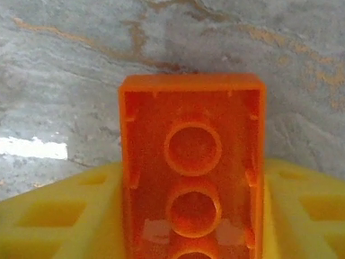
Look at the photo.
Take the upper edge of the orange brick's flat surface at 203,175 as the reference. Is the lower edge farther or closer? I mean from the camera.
farther
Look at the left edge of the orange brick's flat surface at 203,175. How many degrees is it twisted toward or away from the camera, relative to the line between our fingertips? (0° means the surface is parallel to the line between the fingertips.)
0 degrees
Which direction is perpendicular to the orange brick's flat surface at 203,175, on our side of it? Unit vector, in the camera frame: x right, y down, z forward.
[-0.04, 0.37, -0.93]
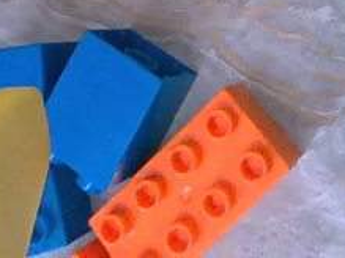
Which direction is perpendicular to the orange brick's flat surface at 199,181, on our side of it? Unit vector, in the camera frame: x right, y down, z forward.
[-0.37, 0.15, -0.92]
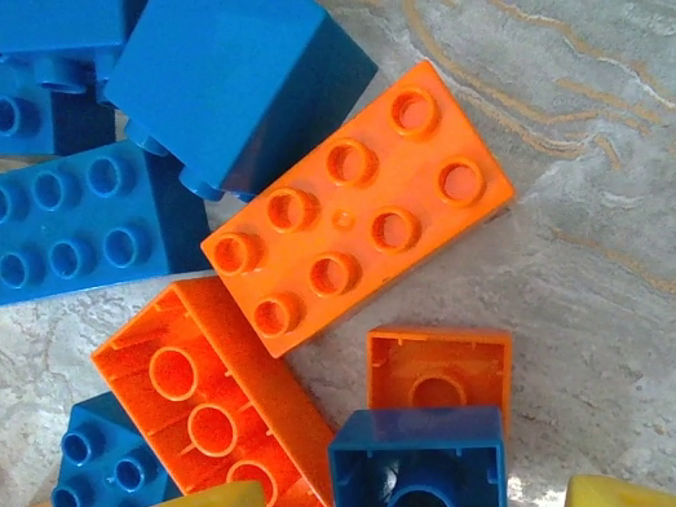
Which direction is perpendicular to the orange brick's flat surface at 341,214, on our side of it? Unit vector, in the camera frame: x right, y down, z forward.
[-0.35, 0.06, -0.94]
